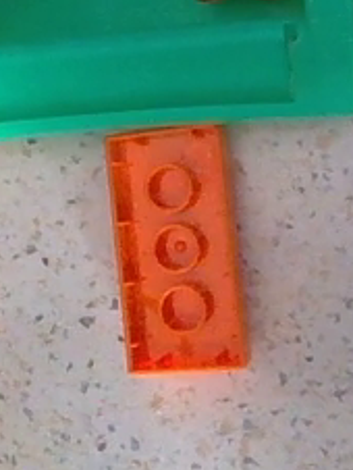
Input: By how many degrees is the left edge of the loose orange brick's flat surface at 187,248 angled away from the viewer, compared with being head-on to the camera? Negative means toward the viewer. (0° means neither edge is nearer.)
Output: 14
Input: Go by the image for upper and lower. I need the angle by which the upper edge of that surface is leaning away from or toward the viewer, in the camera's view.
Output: toward by 4°
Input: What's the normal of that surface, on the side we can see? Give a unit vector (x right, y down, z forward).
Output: (-0.25, 0.06, -0.97)
